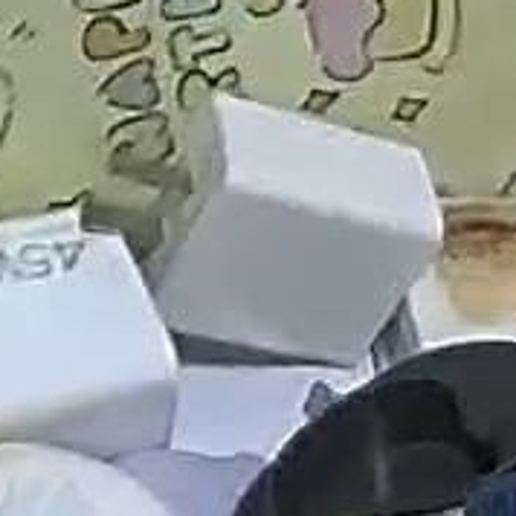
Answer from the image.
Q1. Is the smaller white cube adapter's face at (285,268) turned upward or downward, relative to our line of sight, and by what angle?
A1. 43 degrees down.

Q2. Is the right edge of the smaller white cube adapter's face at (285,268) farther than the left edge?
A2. Yep.

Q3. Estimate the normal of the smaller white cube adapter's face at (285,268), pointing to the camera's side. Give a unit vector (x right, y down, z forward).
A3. (0.13, 0.67, -0.73)

